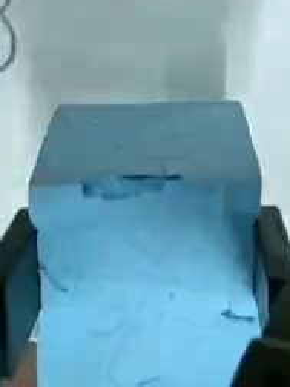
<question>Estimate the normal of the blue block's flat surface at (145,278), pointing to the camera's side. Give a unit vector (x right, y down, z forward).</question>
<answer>x=-0.04, y=0.38, z=-0.93</answer>
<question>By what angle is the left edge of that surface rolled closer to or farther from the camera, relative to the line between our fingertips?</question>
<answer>2 degrees closer</answer>
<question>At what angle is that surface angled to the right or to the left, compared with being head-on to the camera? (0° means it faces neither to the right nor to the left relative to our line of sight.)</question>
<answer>2 degrees left</answer>
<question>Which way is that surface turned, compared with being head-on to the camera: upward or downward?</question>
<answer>Down</answer>
